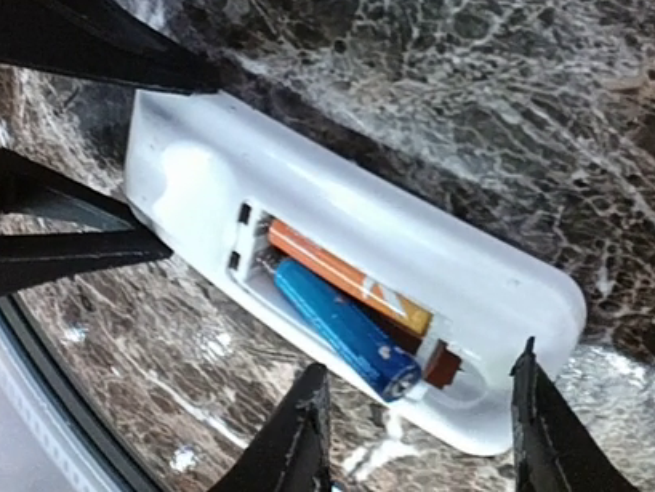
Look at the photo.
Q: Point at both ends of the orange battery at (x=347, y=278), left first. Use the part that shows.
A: (x=268, y=228) and (x=429, y=326)
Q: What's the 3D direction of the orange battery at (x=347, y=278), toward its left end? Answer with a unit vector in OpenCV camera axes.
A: (-0.78, -0.48, 0.40)
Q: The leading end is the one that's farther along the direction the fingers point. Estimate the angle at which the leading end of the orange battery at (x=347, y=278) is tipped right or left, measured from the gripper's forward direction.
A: Left by 60 degrees
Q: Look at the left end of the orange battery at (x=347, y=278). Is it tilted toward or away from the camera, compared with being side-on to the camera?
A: Away
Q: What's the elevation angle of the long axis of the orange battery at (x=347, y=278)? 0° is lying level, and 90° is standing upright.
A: 1 degree
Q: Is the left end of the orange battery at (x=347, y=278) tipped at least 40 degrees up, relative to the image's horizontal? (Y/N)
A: N
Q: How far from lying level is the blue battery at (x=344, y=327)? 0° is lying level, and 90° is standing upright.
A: 12 degrees
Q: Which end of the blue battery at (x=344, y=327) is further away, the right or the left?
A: Left
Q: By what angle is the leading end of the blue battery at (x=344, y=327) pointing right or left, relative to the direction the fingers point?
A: Left by 47 degrees
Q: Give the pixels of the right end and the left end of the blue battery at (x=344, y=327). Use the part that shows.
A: (x=411, y=388) and (x=279, y=263)
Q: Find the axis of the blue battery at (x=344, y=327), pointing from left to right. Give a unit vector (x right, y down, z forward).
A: (0.63, 0.59, -0.50)
